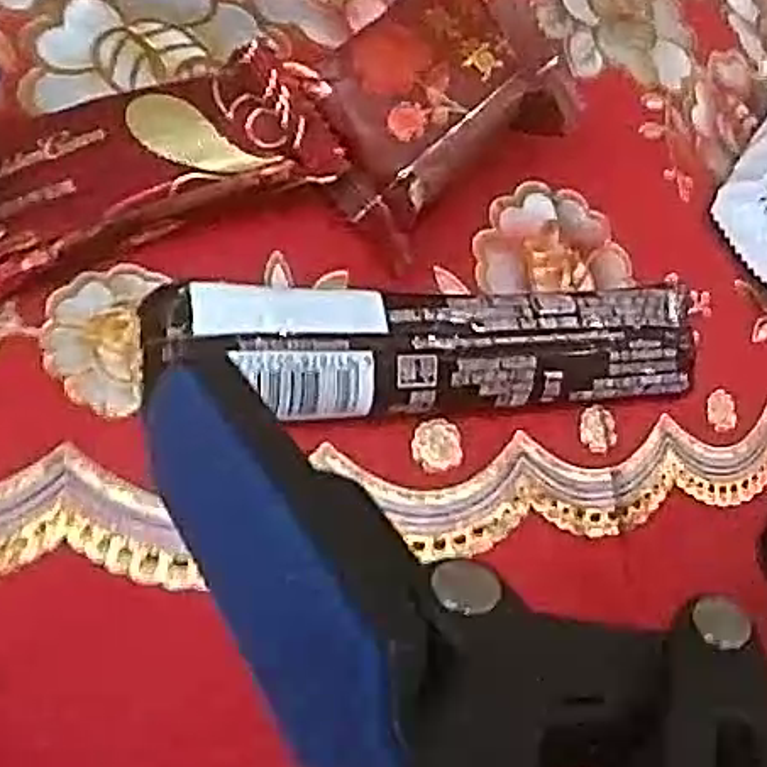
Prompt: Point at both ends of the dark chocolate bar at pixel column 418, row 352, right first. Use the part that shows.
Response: column 694, row 353 and column 136, row 336

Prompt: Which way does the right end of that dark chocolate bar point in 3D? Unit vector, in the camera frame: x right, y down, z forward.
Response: (0.84, 0.05, 0.55)

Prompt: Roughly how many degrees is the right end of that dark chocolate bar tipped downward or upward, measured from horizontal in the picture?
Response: downward by 2°

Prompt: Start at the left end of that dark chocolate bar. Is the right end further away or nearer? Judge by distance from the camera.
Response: further away

